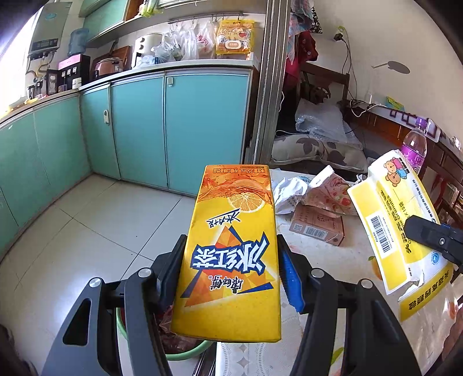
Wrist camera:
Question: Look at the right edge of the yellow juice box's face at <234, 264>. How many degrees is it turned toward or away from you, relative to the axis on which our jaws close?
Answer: Toward by 4°.

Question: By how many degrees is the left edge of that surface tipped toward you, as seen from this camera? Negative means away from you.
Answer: -3

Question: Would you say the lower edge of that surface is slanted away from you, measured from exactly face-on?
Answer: No.

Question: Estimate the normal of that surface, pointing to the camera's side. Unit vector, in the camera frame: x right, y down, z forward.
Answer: x=-0.06, y=-0.75, z=-0.66

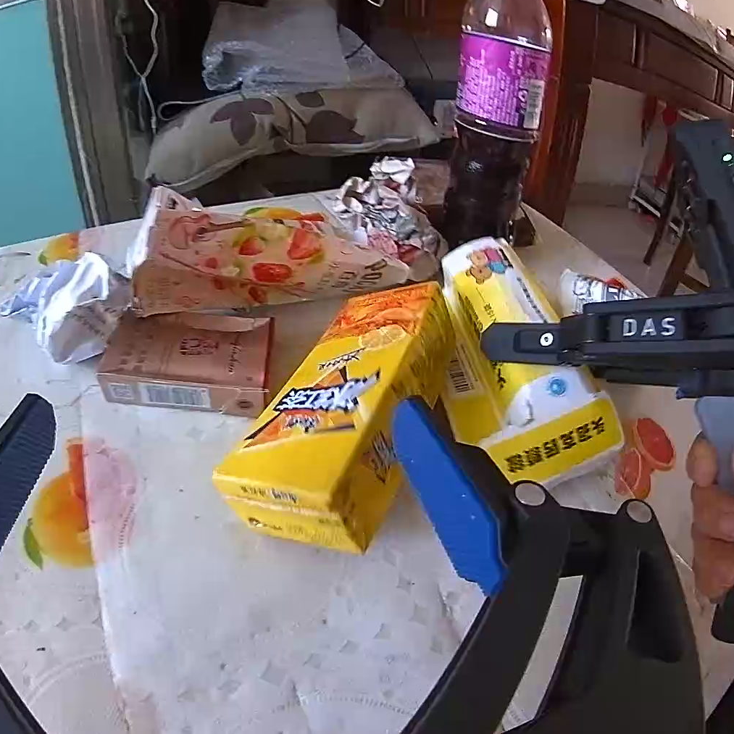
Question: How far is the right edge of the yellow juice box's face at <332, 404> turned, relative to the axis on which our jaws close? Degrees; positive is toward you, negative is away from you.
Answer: 23

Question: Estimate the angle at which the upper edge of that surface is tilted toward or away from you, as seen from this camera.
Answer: Away by 49°.

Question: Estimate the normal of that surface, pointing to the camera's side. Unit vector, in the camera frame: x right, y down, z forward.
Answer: x=-0.23, y=-0.77, z=-0.59

